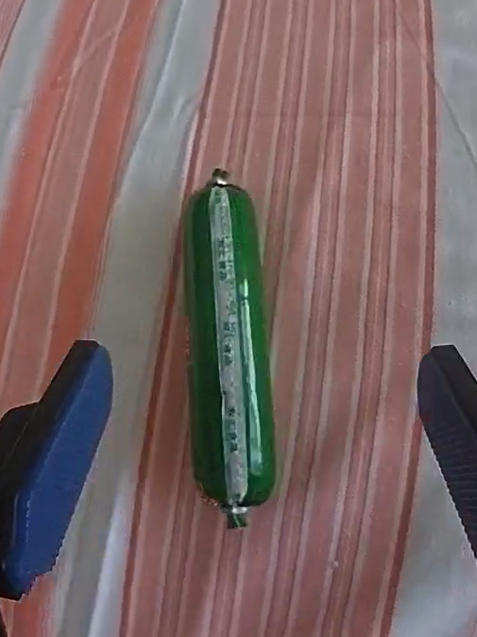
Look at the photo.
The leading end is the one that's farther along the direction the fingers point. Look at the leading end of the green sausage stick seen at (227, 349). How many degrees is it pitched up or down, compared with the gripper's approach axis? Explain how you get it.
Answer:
Ends: upper (217, 169); lower (239, 527)
Axis, lower to upper (right, down, forward): (-0.06, -0.98, 0.16)
Fingers: (0.03, -0.44, 0.90)
Result: 54 degrees up
